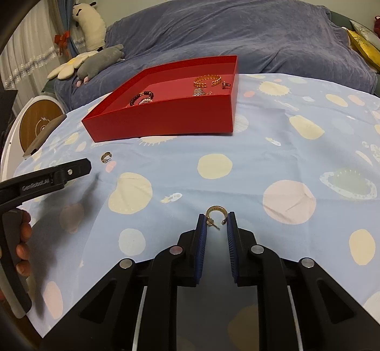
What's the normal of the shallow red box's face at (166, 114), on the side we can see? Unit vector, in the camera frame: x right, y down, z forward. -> (-0.23, 0.78, -0.58)
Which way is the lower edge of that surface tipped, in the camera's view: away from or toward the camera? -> Away
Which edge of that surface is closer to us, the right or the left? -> Right
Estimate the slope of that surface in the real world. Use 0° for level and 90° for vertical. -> 90°
